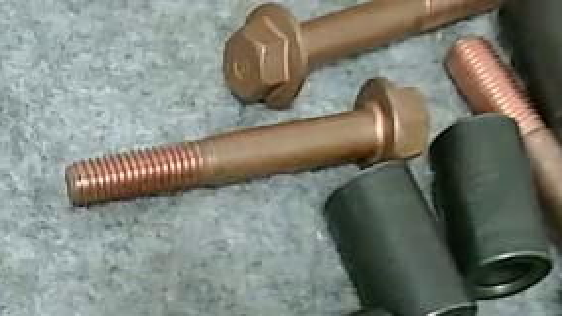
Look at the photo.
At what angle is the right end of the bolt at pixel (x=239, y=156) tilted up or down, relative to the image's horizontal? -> 10° up
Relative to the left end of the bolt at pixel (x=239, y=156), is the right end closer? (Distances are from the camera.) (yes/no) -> no
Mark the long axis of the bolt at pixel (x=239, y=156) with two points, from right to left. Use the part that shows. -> (x=429, y=121) and (x=66, y=188)
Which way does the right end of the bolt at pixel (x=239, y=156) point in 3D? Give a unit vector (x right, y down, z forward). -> (0.93, -0.13, 0.33)
